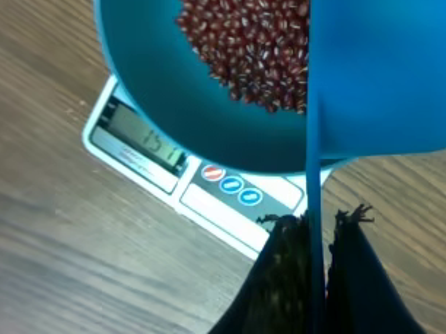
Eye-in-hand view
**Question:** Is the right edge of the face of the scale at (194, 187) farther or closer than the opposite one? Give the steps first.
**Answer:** Normal (right, down, forward): [-0.34, 0.33, -0.88]
Result: Closer

